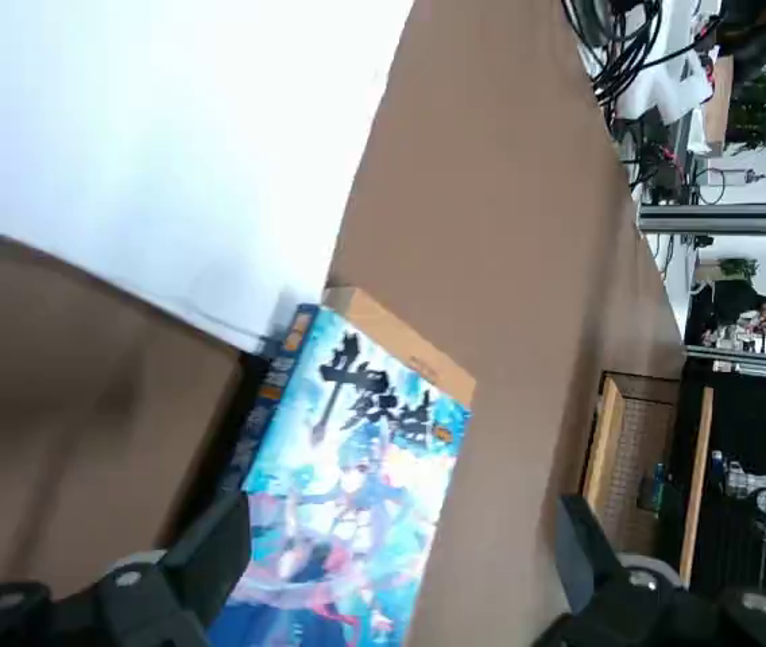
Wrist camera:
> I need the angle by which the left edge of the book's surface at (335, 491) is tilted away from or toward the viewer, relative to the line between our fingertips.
55° toward the viewer
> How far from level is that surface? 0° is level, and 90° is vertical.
5°
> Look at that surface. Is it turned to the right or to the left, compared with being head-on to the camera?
To the right
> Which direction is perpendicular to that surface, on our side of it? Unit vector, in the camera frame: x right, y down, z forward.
x=0.75, y=0.07, z=-0.66
